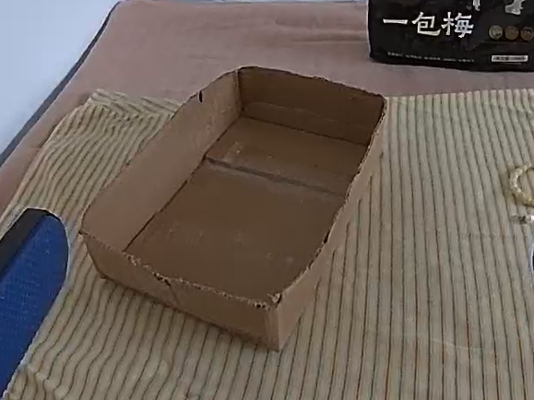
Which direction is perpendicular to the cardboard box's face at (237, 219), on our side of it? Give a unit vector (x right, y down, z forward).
(-0.07, -0.71, -0.70)

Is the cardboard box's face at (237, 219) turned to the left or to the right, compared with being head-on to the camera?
left

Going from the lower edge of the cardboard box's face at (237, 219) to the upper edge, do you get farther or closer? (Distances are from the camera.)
farther

